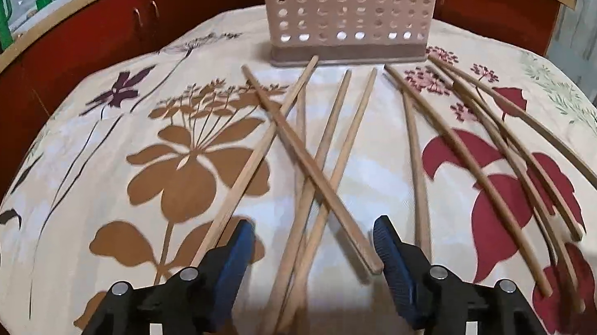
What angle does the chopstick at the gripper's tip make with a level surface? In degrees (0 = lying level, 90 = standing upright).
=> 3 deg
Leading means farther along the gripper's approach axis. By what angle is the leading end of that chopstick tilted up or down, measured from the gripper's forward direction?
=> 30 deg up
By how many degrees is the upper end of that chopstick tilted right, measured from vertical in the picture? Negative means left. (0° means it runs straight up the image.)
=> -34
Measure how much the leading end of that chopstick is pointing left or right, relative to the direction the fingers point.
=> 29 deg left
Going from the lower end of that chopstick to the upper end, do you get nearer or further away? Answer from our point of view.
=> Further away
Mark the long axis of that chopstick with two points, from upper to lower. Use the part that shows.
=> [243, 66] and [381, 272]
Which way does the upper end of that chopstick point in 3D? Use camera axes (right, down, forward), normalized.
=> (-0.41, -0.65, 0.64)
